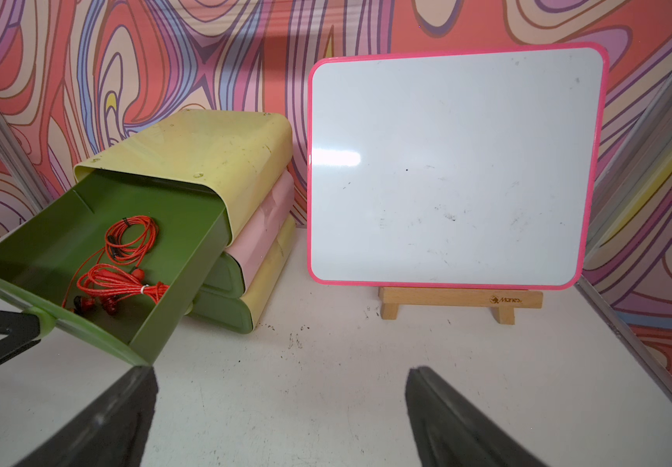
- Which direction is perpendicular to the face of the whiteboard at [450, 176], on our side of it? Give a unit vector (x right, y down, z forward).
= (0.10, 0.13, -0.99)
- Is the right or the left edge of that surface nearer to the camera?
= Left.
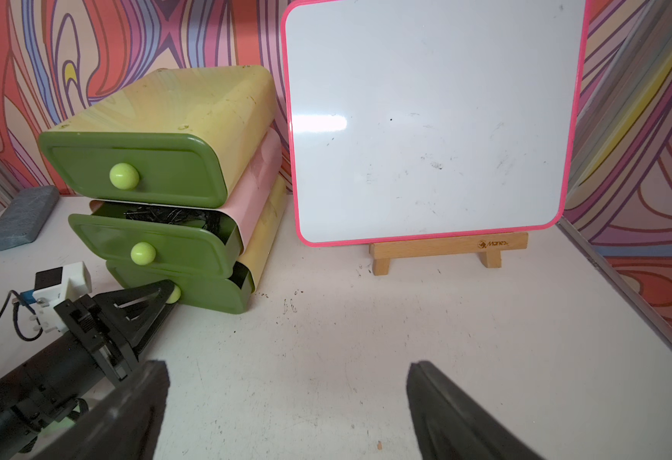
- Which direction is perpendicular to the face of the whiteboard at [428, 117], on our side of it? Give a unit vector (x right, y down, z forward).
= (0.14, 0.22, -0.97)
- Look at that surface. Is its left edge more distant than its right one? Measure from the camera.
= No.
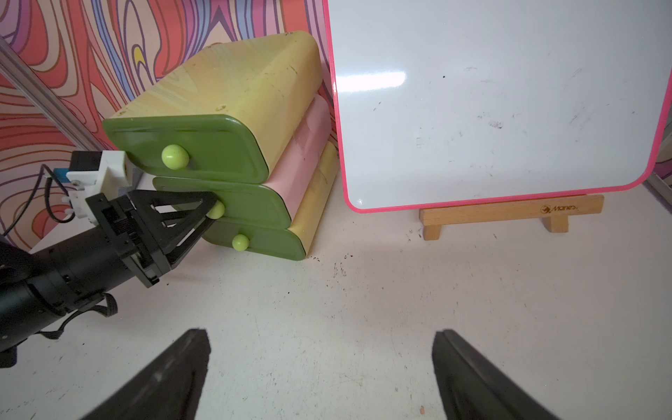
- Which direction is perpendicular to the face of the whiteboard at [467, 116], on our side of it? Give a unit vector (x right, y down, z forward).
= (-0.10, 0.32, -0.94)
